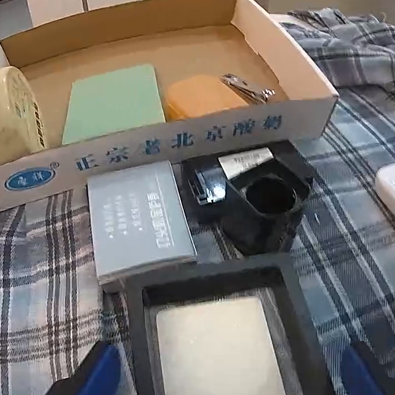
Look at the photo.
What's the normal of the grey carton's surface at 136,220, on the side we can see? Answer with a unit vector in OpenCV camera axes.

(-0.03, -0.64, -0.76)

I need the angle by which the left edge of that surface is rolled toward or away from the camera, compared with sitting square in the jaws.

2 degrees toward the camera

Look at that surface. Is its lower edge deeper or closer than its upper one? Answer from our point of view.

closer

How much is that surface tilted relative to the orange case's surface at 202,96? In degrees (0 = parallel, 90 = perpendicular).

4 degrees

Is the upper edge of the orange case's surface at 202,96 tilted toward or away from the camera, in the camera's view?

away from the camera

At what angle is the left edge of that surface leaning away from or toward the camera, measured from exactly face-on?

0 degrees

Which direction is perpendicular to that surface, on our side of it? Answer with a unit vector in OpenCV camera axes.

(-0.02, -0.59, -0.81)

